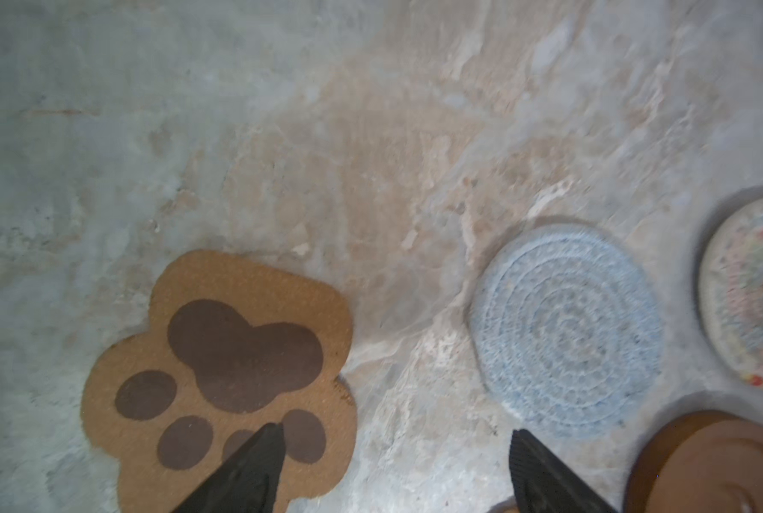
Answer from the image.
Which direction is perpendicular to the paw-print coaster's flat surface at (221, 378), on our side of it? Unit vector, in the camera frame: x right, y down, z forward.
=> [0.07, -0.06, -1.00]
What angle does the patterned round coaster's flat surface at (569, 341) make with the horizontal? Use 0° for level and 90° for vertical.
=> 2 deg
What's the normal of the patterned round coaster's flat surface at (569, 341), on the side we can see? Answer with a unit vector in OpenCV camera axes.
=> [0.03, -0.10, -0.99]
